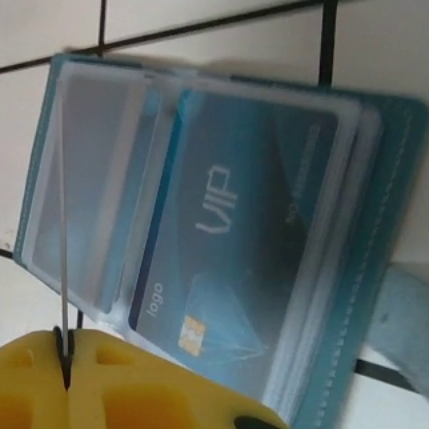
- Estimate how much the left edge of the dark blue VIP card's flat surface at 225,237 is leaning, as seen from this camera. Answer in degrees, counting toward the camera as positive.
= -35
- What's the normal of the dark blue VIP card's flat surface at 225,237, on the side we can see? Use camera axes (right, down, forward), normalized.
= x=-0.59, y=-0.01, z=-0.81
